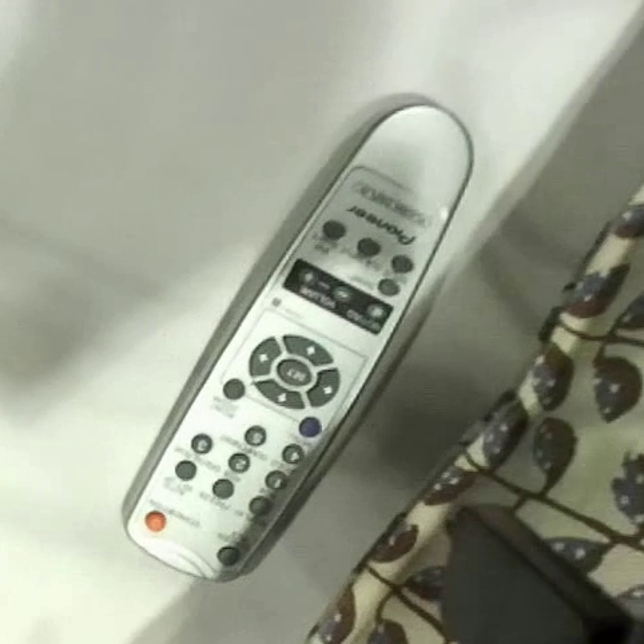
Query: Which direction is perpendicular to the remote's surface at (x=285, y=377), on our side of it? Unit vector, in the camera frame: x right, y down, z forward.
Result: (0.24, 0.10, -0.96)
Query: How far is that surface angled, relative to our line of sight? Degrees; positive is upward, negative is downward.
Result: -9
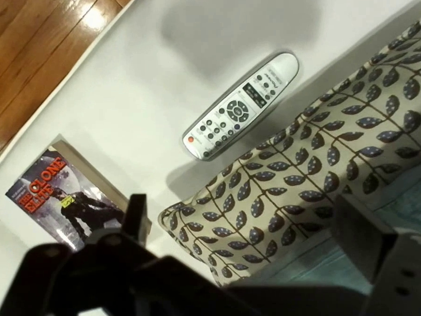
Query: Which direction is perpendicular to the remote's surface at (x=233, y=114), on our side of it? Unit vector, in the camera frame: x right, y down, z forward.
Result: (0.00, 0.27, -0.96)
